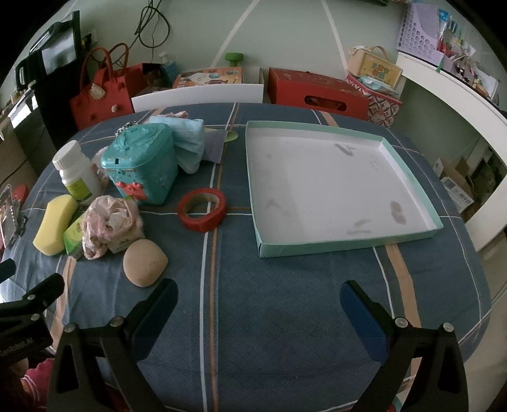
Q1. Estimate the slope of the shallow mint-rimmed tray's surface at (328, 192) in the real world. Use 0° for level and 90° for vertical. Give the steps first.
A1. Normal (right, down, forward): [0.03, -0.62, -0.79]
Up: [0.03, -0.63, -0.78]
Result: 1°

